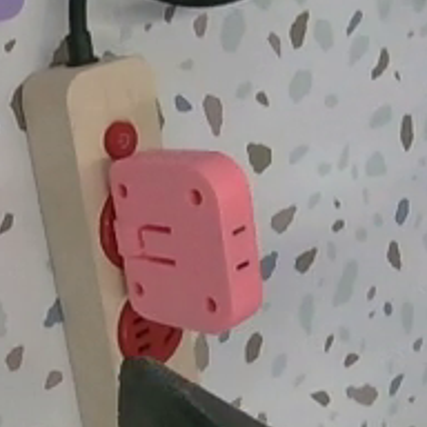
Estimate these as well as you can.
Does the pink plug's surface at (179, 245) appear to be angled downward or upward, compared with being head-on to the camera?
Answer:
Down.
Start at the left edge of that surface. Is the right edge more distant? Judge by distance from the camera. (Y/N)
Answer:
N
